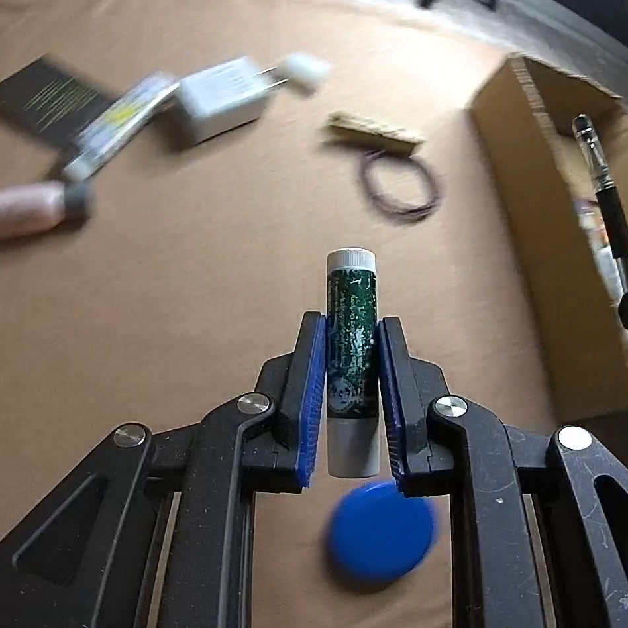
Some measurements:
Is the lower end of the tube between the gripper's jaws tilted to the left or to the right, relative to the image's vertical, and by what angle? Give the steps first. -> Ends: lower [354, 478]; upper [349, 248]
Result: to the right by 1°
